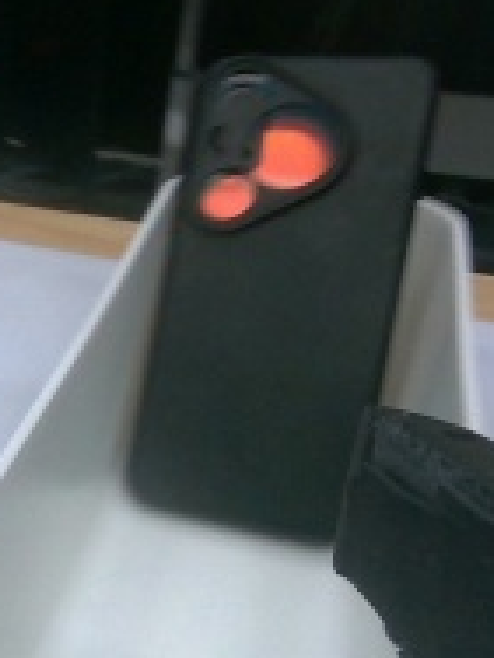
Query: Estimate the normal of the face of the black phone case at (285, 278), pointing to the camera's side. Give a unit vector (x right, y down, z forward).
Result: x=0.06, y=-0.13, z=-0.99
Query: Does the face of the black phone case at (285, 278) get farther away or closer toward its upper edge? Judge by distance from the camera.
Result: Farther away.
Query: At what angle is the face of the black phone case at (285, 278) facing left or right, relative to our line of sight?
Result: 6° right.
